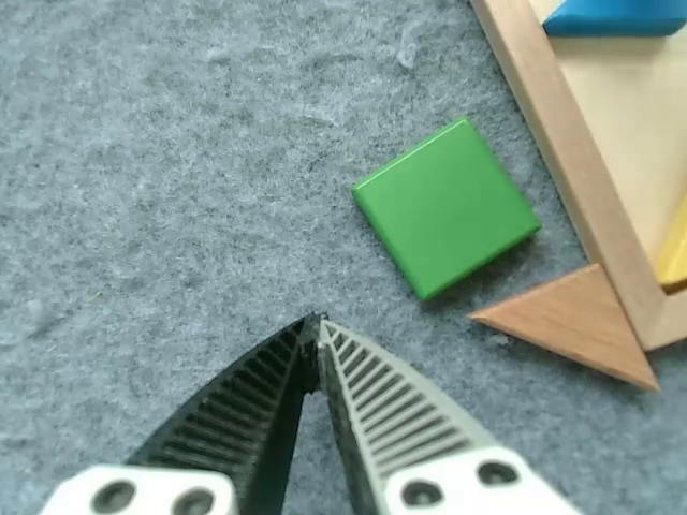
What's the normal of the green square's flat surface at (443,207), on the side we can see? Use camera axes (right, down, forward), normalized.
x=-0.08, y=-0.08, z=-0.99
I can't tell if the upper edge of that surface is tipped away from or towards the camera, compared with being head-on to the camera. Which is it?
away
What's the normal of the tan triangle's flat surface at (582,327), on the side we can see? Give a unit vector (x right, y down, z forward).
x=-0.05, y=-0.09, z=-0.99
